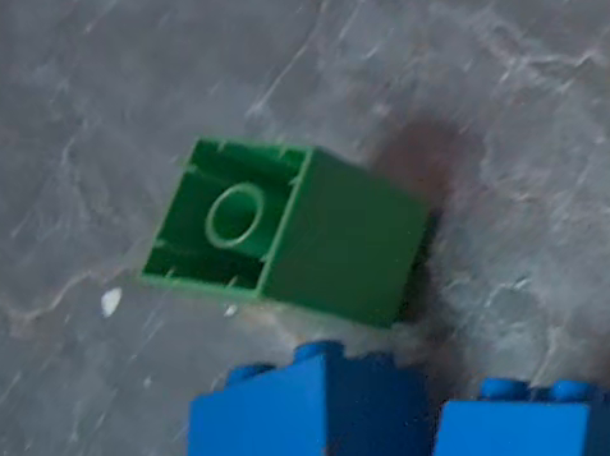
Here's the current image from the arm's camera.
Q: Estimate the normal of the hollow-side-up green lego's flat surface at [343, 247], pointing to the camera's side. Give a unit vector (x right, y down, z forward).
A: (0.71, 0.11, -0.70)
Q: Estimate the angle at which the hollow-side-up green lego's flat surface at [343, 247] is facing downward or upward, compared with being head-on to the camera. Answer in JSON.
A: {"direction": "down", "degrees": 10}
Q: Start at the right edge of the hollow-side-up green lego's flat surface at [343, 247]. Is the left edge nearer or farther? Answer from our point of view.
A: Nearer.
